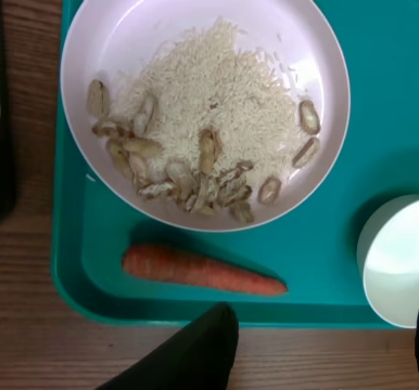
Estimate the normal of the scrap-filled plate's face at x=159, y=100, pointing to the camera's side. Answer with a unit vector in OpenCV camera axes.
(-0.01, 0.18, -0.98)
